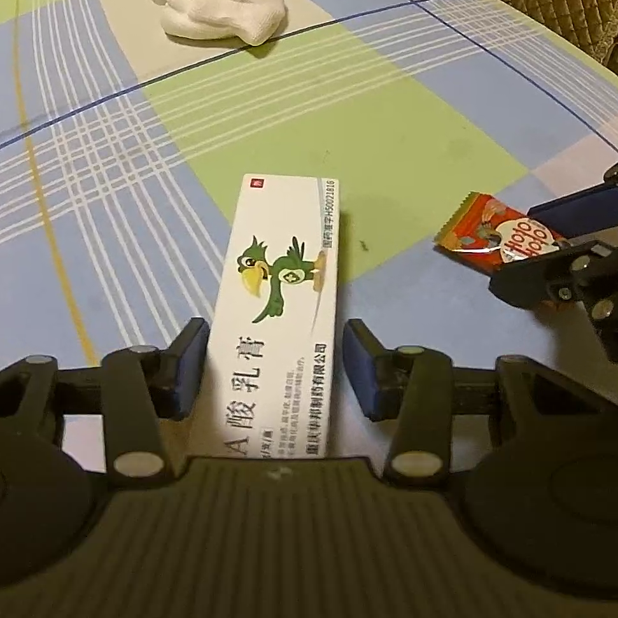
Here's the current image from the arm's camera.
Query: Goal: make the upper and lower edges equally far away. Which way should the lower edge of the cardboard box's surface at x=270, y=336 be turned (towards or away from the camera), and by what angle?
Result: turn it away from the camera by 22 degrees
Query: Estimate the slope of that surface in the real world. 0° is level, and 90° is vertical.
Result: 2 degrees
